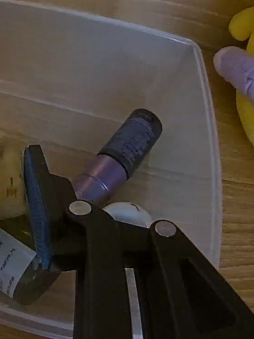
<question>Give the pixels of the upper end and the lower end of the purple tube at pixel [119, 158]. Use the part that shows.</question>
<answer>[153, 114] and [81, 201]</answer>
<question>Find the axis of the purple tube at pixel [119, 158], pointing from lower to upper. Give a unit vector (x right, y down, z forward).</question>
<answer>[0.58, -0.70, 0.43]</answer>
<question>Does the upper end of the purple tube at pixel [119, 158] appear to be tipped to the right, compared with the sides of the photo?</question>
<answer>yes</answer>
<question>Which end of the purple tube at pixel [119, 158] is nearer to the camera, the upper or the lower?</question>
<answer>lower</answer>
